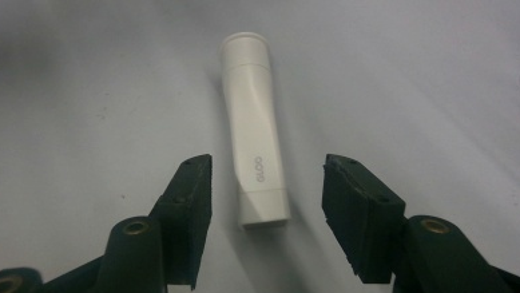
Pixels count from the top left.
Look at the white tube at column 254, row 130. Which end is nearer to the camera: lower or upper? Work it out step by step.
Ends: upper column 244, row 32; lower column 263, row 223
Axis, lower to upper (right, down, forward): [-0.10, -0.91, 0.41]
Result: lower
